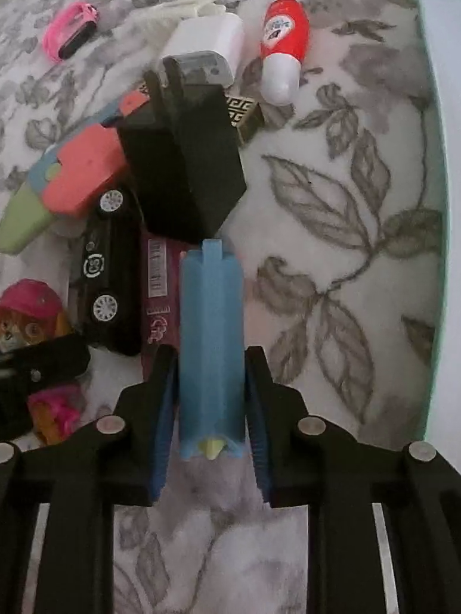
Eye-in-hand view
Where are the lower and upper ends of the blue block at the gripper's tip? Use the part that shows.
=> (213,459) and (210,239)
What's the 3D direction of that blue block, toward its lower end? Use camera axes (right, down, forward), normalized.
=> x=0.03, y=0.97, z=-0.24
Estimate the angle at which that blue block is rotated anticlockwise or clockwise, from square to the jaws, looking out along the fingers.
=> 1 degree anticlockwise
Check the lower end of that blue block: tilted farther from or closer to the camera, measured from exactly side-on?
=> closer to the camera
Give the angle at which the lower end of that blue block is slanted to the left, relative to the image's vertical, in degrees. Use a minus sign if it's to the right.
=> -1
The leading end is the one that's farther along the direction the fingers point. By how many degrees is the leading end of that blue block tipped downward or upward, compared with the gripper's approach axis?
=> 54 degrees upward
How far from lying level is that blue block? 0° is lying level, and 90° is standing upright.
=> 0 degrees
